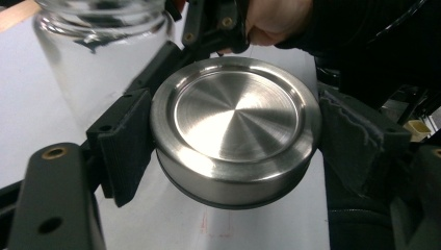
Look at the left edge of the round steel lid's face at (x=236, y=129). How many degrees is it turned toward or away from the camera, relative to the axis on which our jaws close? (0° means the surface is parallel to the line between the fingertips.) 0°
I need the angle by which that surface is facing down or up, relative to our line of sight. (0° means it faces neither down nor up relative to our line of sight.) 39° up
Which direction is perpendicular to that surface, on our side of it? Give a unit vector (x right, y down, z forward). (0.01, -0.64, -0.77)
